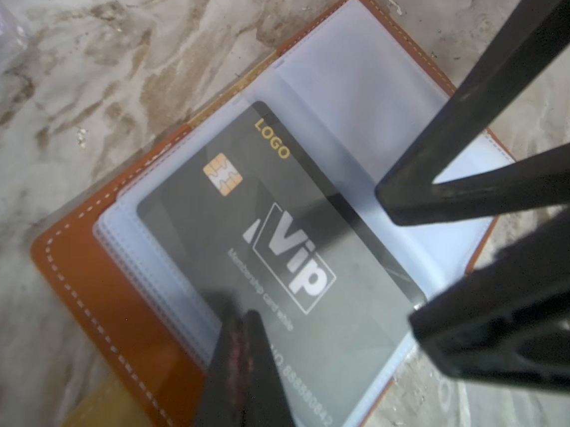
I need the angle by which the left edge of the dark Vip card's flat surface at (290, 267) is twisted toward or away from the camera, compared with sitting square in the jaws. toward by 11°
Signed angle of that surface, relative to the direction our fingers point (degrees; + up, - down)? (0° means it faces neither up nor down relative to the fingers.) 42
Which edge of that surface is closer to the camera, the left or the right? left
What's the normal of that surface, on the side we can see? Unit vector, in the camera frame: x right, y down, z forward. [0.32, -0.08, -0.94]
